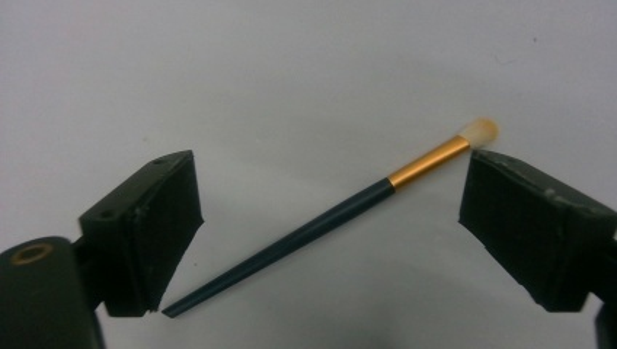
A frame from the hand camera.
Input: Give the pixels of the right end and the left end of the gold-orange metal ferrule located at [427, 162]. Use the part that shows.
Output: [466, 139] and [391, 183]
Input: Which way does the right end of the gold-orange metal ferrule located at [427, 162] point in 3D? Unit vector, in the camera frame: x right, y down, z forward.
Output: x=0.86, y=-0.50, z=-0.03
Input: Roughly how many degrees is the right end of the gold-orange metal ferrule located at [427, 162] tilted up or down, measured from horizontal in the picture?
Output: 30 degrees up
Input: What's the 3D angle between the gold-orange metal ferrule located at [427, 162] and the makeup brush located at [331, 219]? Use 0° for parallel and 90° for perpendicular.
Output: 1 degree
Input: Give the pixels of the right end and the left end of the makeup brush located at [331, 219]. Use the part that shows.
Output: [495, 123] and [164, 315]
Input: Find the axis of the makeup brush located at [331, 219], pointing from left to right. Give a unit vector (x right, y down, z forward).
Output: x=0.86, y=-0.51, z=-0.04
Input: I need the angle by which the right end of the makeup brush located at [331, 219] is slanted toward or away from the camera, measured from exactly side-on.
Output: 4 degrees toward
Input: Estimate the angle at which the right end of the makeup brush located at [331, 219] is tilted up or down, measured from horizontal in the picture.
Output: 30 degrees up
